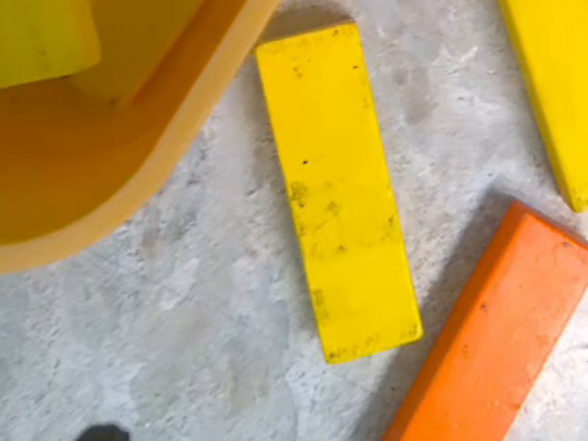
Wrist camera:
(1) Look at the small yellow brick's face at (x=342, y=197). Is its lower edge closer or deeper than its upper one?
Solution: deeper
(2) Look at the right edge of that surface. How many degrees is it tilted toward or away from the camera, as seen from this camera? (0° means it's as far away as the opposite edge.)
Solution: 0°
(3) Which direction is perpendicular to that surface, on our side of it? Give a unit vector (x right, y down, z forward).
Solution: (-0.05, 0.30, -0.95)
